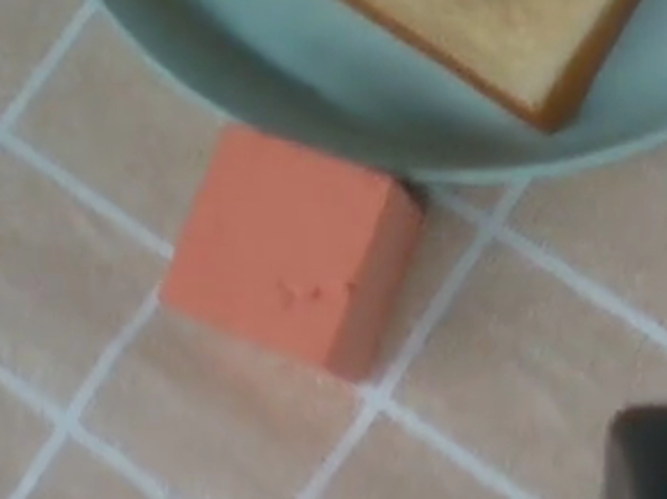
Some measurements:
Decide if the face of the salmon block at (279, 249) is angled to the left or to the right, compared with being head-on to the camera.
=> Left.
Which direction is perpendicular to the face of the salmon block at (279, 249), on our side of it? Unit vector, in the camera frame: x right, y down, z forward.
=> [-0.26, -0.14, -0.95]
